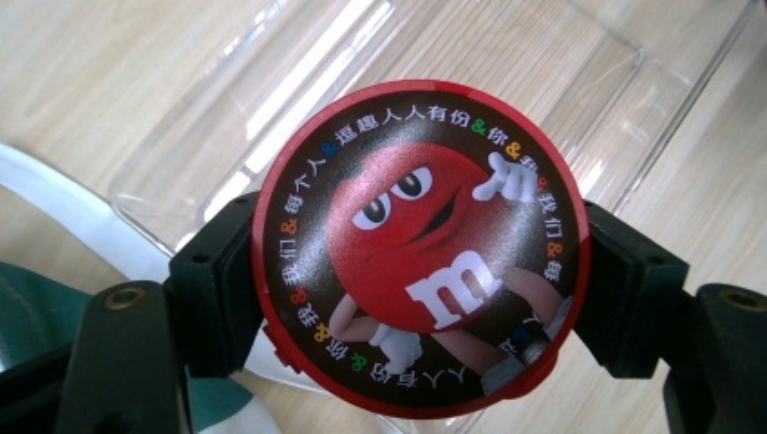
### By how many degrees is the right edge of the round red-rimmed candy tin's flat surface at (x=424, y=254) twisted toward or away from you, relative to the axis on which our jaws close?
0°

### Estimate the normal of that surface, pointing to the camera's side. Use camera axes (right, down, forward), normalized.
[0.01, -0.02, -1.00]

